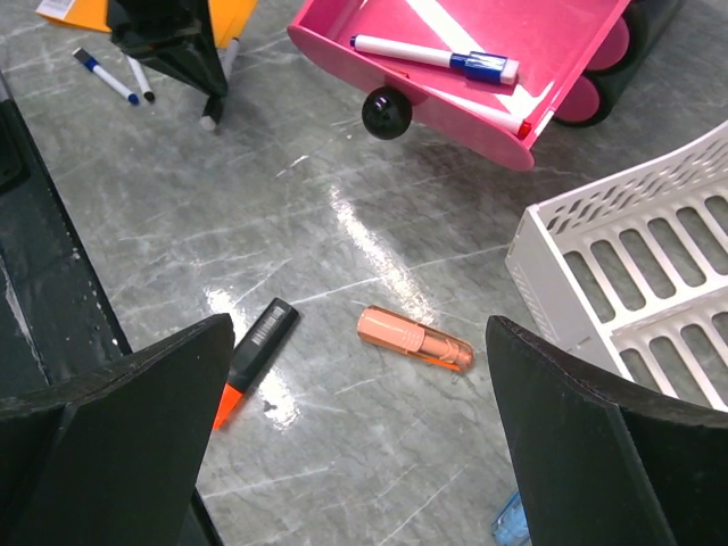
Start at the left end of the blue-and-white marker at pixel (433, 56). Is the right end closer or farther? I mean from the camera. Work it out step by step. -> Ends: right (517, 73); left (350, 40)
Axis, left to right (right, down, forward): x=0.88, y=0.34, z=-0.33
Result: closer
